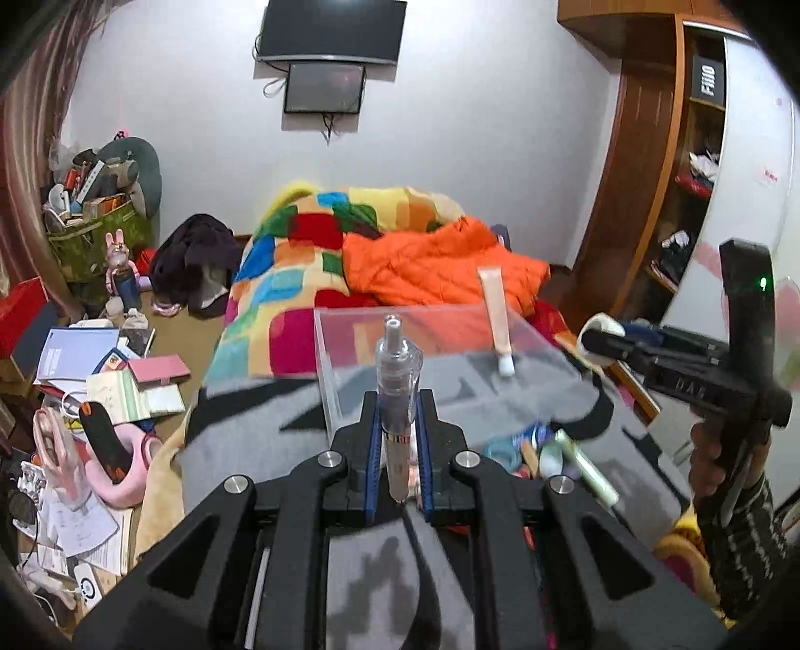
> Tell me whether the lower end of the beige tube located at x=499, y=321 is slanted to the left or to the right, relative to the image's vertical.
right
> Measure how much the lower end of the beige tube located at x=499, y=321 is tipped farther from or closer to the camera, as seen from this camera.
closer by 8°
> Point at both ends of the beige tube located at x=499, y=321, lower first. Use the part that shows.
x=507, y=377 and x=488, y=266
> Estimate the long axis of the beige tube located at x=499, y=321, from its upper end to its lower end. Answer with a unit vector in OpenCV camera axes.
(0.12, 0.98, -0.17)
